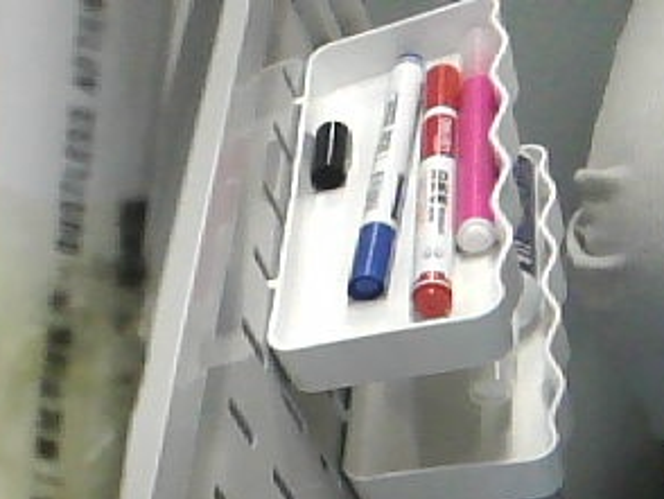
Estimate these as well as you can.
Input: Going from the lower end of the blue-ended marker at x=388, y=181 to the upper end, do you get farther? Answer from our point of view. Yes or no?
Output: yes
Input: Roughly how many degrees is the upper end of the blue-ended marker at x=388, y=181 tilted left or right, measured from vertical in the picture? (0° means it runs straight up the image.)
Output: 11° right
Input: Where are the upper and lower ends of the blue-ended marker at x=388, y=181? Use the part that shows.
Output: x=411, y=55 and x=366, y=300
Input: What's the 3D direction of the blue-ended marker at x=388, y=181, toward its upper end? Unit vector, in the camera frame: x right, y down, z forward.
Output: (0.12, -0.70, 0.71)
